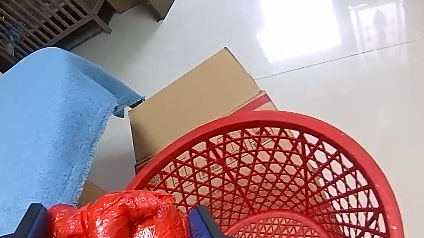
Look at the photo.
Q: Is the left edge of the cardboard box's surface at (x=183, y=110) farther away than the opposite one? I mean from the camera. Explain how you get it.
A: Normal (right, down, forward): [-0.38, -0.50, -0.78]
Result: Yes
